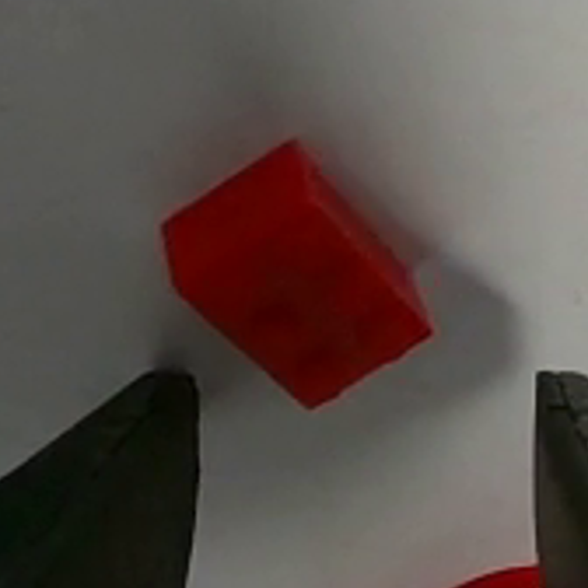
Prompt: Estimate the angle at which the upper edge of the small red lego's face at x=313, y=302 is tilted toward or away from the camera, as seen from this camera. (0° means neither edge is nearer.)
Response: Toward by 43 deg.

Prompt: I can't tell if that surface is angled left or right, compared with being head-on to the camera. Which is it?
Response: Right.

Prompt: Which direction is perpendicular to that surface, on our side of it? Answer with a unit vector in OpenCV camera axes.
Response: x=0.17, y=0.67, z=-0.73

